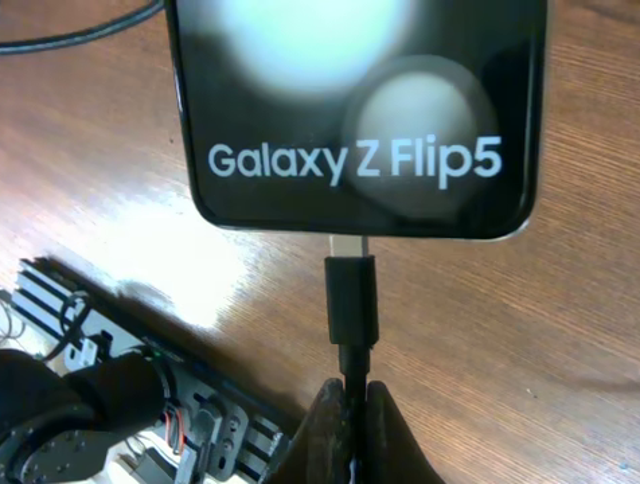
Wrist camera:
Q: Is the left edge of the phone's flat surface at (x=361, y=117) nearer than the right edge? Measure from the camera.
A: no
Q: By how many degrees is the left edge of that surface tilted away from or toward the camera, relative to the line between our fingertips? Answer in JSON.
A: {"direction": "away", "degrees": 15}
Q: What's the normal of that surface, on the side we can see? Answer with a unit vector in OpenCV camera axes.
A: [-0.36, 0.27, -0.90]
